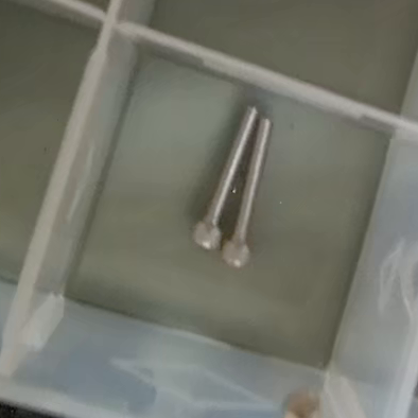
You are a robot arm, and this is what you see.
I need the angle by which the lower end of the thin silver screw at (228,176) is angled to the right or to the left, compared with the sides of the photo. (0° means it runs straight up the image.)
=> left by 21°
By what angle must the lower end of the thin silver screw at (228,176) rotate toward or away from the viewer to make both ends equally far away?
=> turn it toward the viewer by 1°
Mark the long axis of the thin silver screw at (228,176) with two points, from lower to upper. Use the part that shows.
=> (200,247) and (254,106)
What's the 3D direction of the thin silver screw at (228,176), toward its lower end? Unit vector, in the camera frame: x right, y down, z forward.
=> x=-0.37, y=0.92, z=0.07
